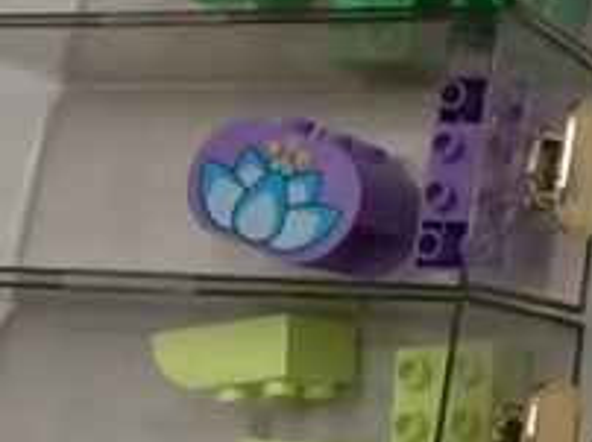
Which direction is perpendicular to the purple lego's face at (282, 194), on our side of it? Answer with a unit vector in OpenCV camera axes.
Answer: (-0.61, -0.20, -0.76)
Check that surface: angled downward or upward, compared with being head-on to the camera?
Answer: Up
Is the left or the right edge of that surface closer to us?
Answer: Right
